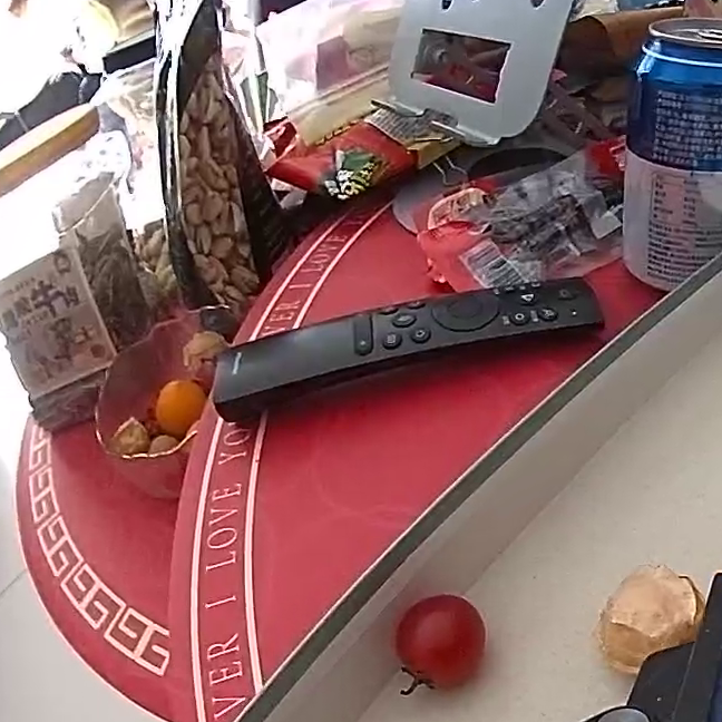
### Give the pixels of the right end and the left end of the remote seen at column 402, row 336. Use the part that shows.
column 601, row 294 and column 209, row 387

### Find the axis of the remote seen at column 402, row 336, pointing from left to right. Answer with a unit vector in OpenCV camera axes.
[0.97, -0.21, -0.08]

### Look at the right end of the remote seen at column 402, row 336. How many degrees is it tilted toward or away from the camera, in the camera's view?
Toward by 1 degree

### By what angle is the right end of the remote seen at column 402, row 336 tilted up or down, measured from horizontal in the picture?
Up by 13 degrees

